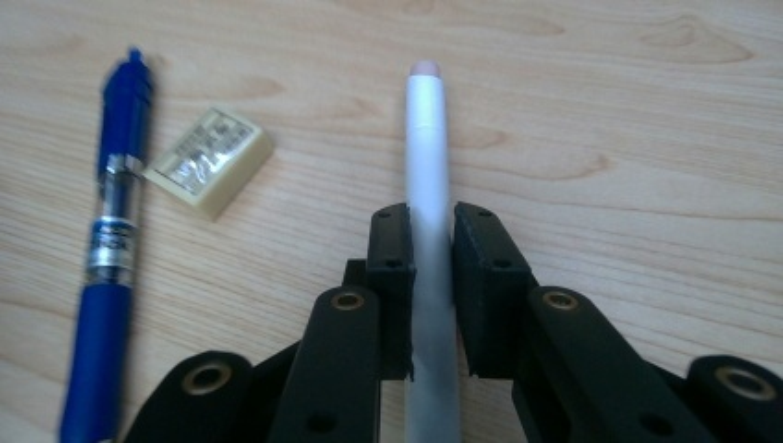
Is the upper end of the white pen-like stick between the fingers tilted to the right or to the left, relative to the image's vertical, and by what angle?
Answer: 2° left.
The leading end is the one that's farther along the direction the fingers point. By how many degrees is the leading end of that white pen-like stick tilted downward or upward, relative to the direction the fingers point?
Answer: 48° up.
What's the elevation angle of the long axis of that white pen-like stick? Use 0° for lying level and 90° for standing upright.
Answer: 0°.
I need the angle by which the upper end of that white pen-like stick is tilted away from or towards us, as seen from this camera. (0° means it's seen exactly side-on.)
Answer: 26° away.
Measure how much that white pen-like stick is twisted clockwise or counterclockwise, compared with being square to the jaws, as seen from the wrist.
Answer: 0°.
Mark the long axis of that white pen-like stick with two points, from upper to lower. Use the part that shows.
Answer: (423, 61) and (438, 442)
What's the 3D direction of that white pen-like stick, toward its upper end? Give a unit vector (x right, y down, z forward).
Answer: [0.01, -0.91, 0.42]
